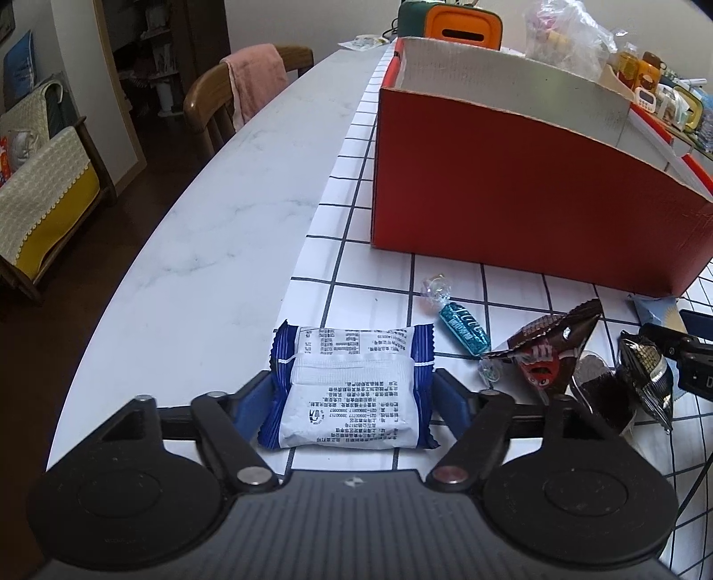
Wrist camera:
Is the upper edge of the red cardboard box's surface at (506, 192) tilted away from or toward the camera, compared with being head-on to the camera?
toward
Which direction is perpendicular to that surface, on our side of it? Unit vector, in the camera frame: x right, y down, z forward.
x=-0.18, y=0.81, z=-0.56
